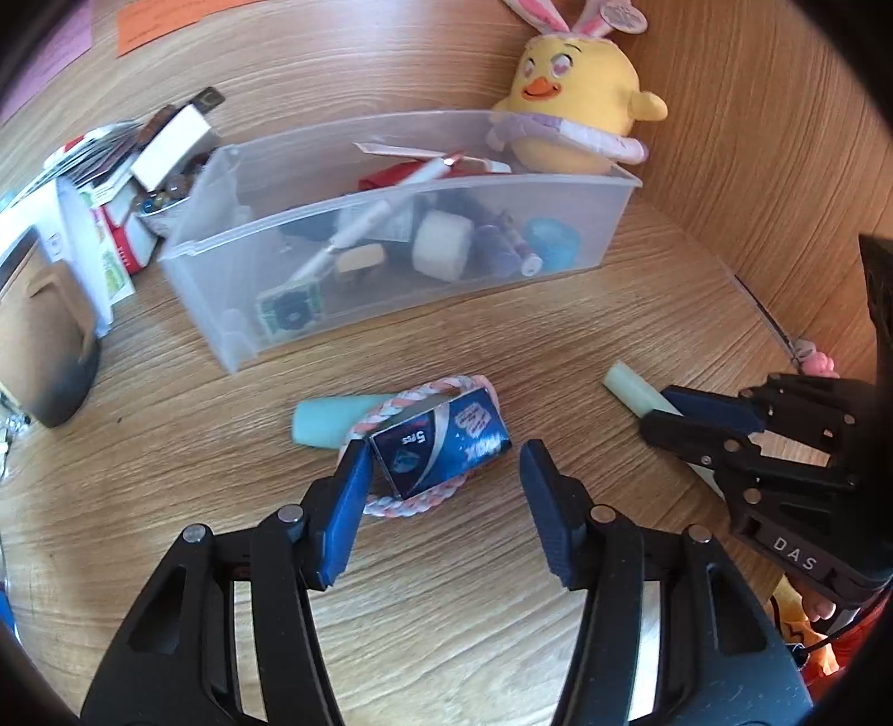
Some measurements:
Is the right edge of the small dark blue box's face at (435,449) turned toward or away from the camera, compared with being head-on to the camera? away
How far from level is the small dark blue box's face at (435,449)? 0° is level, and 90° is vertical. 32 degrees
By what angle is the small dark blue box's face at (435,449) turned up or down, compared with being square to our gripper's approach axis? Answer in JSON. {"direction": "up", "degrees": 23}
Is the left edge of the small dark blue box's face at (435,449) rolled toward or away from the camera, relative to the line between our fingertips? toward
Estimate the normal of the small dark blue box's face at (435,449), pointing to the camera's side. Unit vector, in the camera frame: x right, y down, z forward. x=0.26, y=-0.12, z=-0.96
